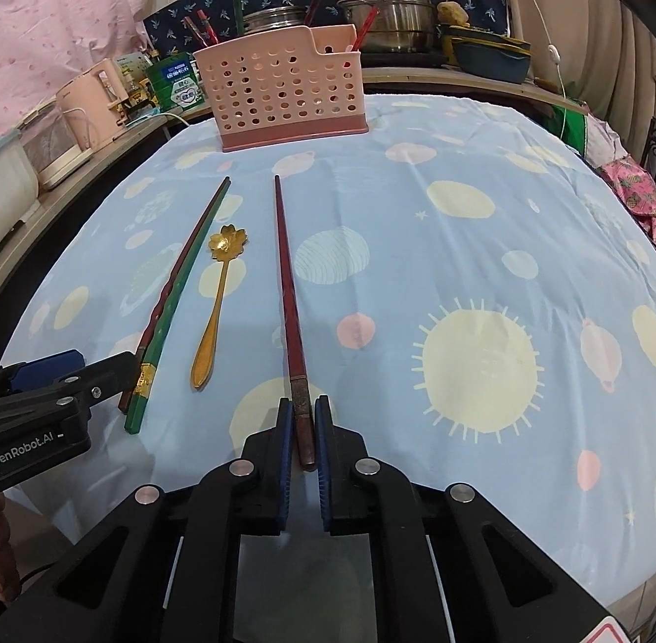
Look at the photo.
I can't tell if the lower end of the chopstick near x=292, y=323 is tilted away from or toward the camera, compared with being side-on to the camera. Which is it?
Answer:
toward
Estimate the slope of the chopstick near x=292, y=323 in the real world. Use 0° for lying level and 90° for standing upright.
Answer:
1°
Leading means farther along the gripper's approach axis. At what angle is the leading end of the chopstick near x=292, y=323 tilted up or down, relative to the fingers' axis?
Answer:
39° up
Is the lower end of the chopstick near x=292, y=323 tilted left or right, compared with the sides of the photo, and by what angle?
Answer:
6° right
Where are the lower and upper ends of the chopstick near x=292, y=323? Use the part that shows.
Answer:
x=309, y=471 and x=276, y=175
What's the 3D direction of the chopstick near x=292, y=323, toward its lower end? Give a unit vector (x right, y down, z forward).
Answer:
x=0.16, y=0.78, z=-0.61
